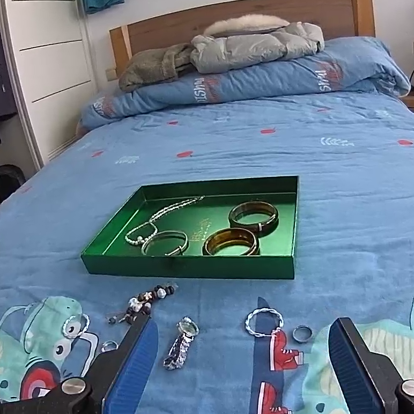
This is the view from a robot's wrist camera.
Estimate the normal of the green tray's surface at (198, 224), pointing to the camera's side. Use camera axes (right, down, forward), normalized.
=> [-0.19, -0.86, -0.47]
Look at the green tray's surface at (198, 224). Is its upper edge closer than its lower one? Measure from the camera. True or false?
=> False.
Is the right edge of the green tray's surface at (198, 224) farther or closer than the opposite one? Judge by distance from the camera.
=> Closer.
